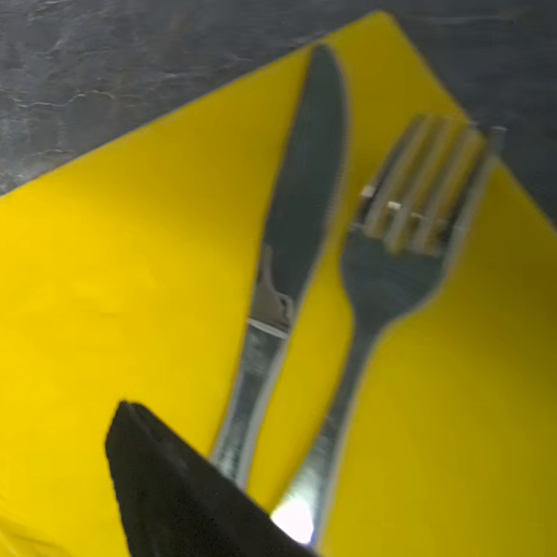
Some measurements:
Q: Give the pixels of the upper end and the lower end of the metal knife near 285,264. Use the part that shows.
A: 339,46 and 231,482
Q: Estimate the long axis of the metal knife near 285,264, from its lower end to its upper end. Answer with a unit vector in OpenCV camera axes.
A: [0.26, -0.96, -0.02]
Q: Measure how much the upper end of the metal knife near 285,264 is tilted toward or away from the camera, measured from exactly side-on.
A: 0°.
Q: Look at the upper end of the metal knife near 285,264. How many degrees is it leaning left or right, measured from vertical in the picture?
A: 14° right.
